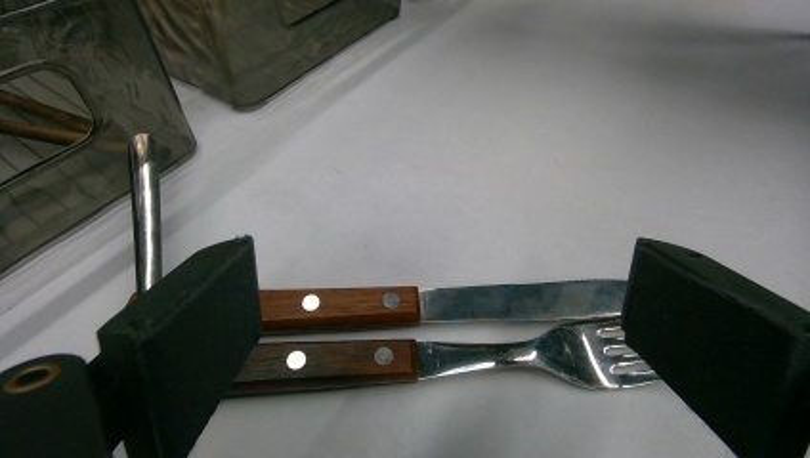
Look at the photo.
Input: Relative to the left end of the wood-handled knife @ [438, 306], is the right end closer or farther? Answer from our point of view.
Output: Farther.
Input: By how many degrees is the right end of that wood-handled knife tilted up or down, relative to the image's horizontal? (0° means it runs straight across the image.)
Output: 2° up.
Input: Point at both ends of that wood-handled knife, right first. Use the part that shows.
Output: [627, 298] and [260, 313]
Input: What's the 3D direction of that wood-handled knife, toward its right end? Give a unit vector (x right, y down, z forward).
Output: (0.99, -0.02, 0.13)
